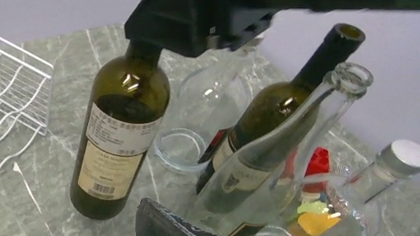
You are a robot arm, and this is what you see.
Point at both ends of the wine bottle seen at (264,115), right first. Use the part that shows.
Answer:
(360,29) and (188,184)
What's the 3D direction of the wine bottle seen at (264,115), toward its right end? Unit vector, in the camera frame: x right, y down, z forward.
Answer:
x=0.53, y=-0.61, z=-0.59
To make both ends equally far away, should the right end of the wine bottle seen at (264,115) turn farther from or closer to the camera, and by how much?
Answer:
turn it 34° farther from the camera
